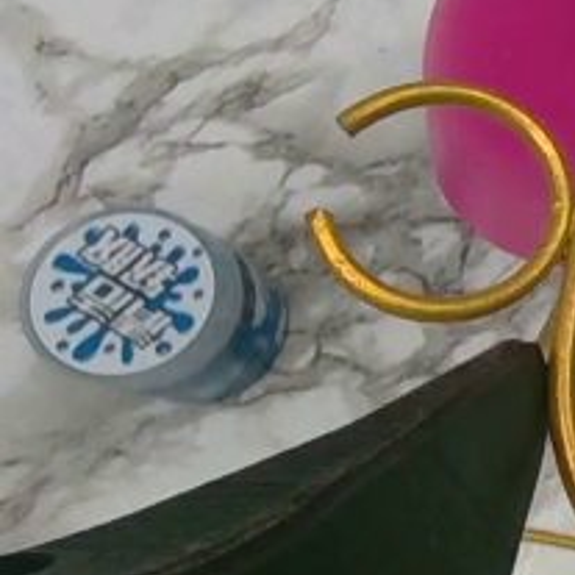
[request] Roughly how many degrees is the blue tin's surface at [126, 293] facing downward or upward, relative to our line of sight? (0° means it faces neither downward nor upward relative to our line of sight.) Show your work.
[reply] Normal (right, down, forward): (-0.30, -0.21, -0.93)
Result: Up by 13 degrees
